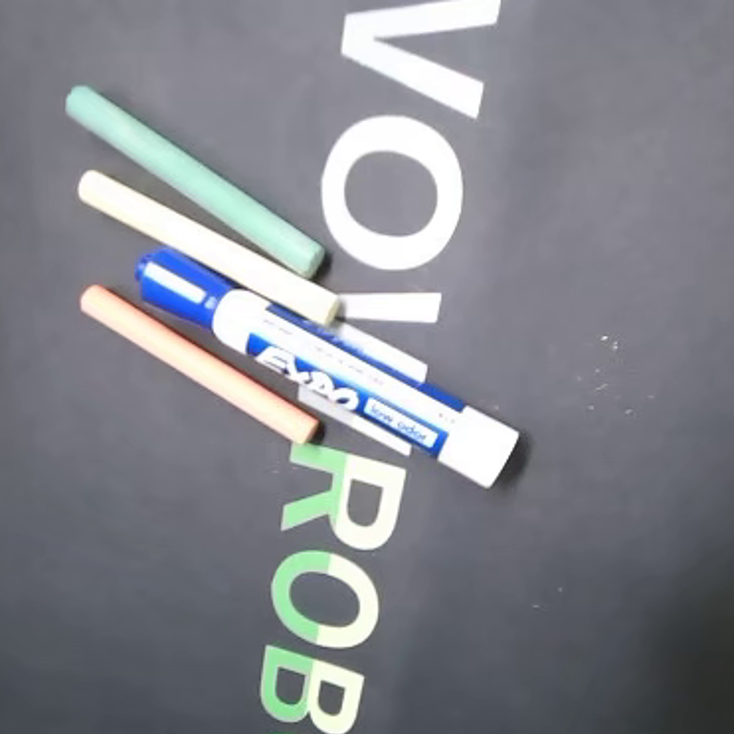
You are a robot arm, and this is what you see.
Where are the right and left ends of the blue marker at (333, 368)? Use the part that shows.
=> (506, 462) and (140, 262)
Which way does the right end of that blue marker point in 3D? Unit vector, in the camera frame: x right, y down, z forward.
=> [0.87, 0.46, -0.19]
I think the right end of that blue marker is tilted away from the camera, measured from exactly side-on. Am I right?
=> No.
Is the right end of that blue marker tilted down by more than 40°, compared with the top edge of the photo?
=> No.
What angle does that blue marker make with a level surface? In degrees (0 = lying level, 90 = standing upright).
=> 2°.
